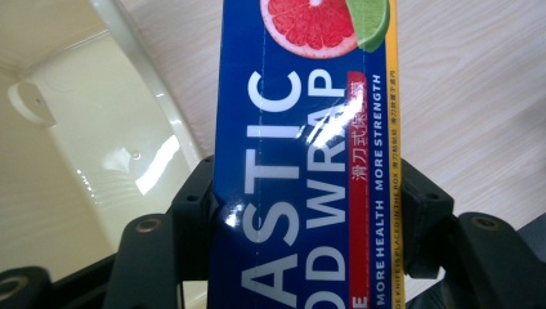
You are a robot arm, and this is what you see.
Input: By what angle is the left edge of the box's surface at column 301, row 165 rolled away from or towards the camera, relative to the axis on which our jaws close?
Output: 1 deg away from the camera.
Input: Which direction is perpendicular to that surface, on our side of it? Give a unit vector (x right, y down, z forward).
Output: (-0.02, -0.13, -0.99)
